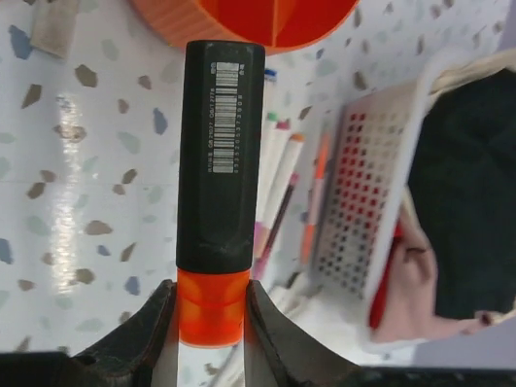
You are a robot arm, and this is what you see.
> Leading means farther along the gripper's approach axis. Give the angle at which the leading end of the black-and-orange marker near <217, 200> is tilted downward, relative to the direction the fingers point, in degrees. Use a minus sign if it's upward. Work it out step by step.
Ends: upper <227, 41>; lower <209, 347>
Axis, lower to upper (right, down, forward): x=0.08, y=-0.98, z=-0.18
Fingers: x=-0.07, y=-0.69, z=0.72
Result: -57
